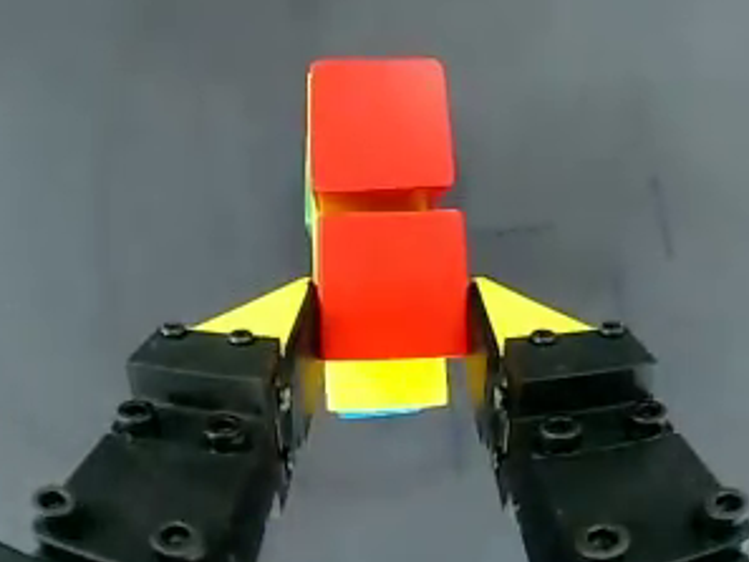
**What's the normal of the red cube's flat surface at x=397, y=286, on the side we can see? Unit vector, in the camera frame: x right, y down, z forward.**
[-0.02, -0.02, -1.00]

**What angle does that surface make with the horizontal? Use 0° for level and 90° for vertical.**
5 degrees

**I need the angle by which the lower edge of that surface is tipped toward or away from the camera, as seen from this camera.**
1 degree toward

